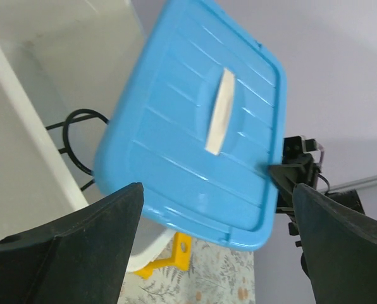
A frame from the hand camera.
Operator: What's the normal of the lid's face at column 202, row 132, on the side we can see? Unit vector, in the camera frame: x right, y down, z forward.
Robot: x=0.55, y=-0.25, z=-0.80
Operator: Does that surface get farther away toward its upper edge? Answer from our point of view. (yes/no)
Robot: yes
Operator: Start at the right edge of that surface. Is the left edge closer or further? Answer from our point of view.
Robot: closer
